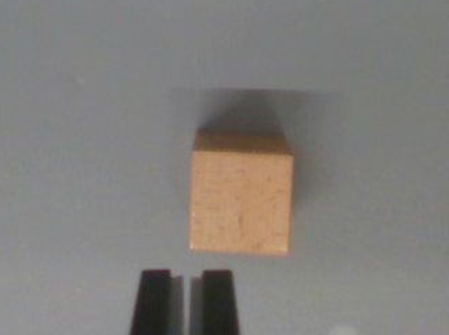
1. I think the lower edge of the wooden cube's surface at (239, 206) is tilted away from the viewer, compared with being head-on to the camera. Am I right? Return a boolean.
True
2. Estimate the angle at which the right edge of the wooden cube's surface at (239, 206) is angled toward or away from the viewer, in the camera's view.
Away by 2 deg.
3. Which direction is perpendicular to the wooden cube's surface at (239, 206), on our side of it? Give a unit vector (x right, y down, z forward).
x=0.01, y=0.22, z=-0.98
